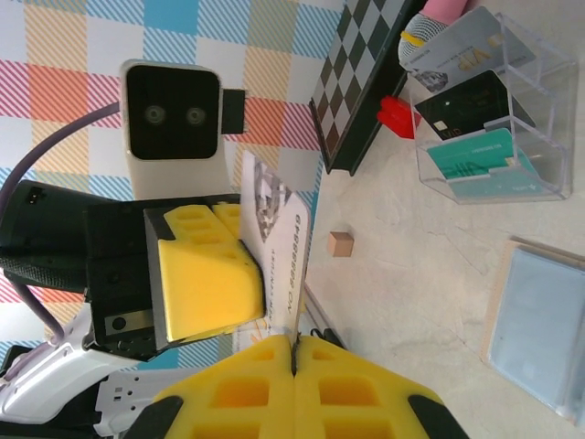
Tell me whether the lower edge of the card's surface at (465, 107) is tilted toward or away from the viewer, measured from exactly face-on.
away
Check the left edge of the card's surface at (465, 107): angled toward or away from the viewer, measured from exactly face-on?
away
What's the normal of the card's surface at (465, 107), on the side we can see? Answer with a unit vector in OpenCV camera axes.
(-0.65, 0.74, -0.18)
